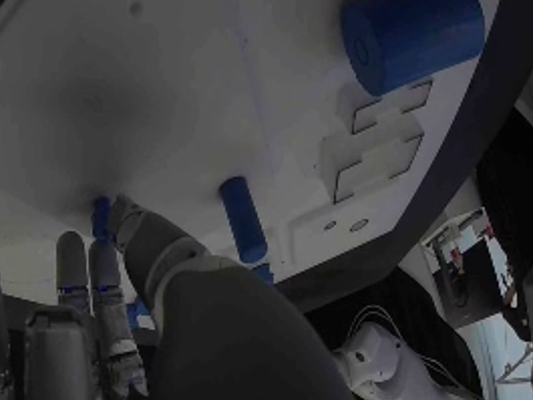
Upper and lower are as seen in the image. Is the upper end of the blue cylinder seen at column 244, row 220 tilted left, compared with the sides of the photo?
yep
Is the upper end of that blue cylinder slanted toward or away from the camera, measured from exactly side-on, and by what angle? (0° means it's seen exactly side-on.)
away from the camera by 21 degrees
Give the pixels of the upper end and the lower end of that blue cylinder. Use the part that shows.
column 230, row 178 and column 257, row 261
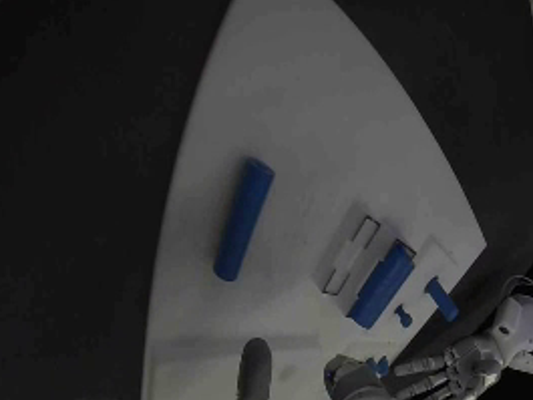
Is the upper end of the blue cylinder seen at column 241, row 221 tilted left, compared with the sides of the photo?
nope
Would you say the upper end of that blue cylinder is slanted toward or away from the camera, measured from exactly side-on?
toward the camera
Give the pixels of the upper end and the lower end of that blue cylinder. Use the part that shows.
column 263, row 163 and column 223, row 279
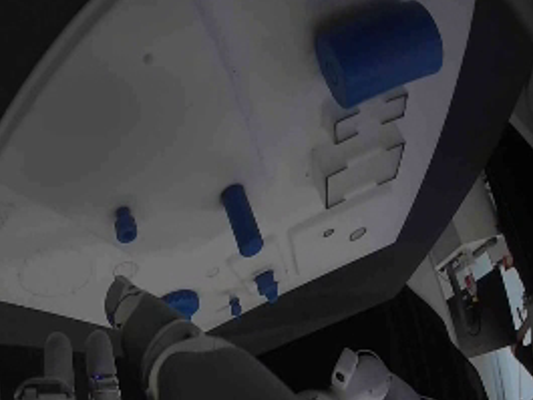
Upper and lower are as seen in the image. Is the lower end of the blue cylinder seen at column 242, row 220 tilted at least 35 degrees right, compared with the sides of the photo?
nope
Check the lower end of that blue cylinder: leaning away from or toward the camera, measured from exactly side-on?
toward the camera
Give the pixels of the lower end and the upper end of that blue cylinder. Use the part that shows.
column 253, row 255 and column 229, row 186
